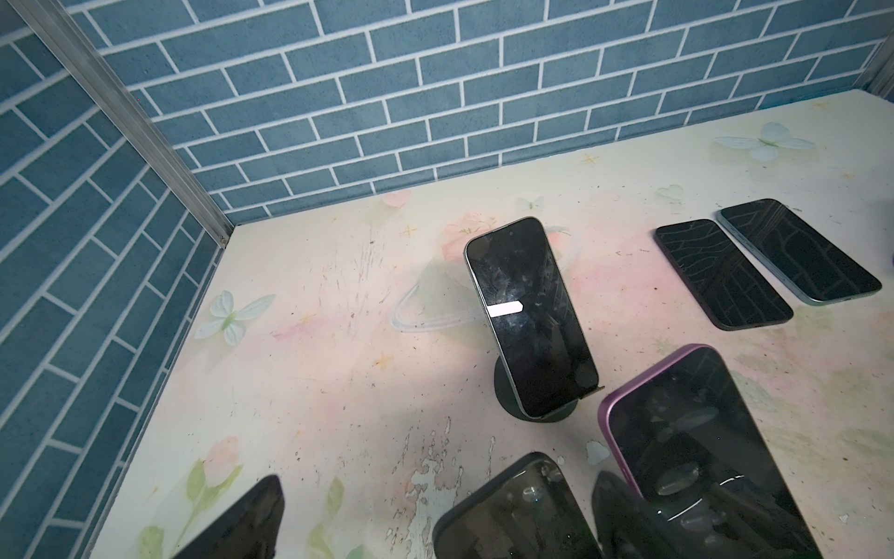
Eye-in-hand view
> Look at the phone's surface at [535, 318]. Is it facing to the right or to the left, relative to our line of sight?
Right.
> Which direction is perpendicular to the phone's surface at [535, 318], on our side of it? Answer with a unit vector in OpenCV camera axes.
[0.13, -0.13, -0.98]
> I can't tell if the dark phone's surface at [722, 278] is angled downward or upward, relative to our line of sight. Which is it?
Up.
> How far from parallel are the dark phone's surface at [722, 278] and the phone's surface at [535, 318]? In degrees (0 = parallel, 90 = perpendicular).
37°.
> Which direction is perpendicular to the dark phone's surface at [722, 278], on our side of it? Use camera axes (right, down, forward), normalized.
[-0.15, -0.64, -0.75]
